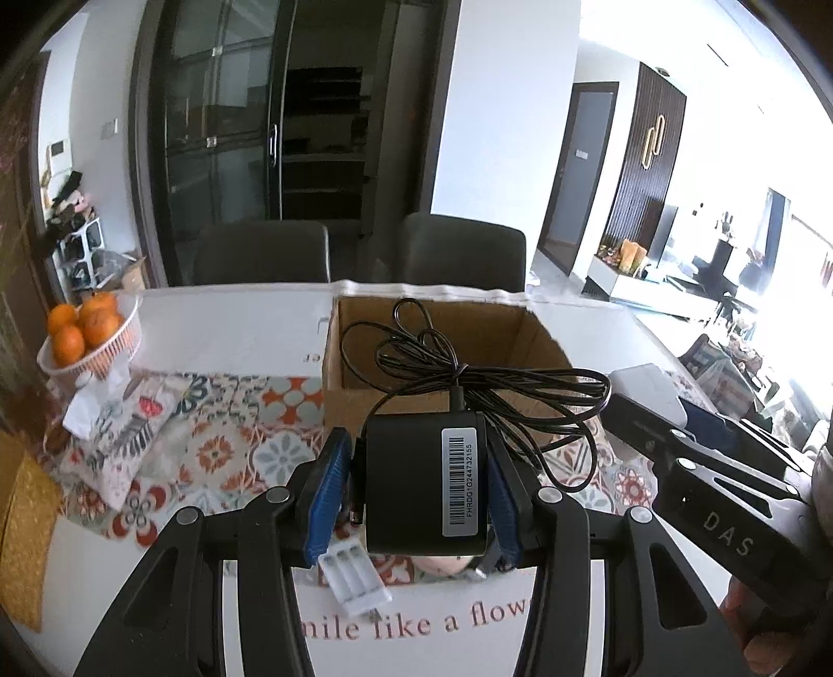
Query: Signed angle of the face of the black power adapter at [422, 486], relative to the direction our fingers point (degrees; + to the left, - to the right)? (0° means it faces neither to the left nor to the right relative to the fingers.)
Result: 6
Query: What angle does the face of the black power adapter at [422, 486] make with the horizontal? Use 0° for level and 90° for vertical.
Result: 32°.
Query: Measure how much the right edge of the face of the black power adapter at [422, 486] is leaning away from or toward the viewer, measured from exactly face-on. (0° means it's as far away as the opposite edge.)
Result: Toward the viewer by 2°.
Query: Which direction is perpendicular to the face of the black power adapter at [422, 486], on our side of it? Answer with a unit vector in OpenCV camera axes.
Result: x=-0.05, y=-0.39, z=-0.92
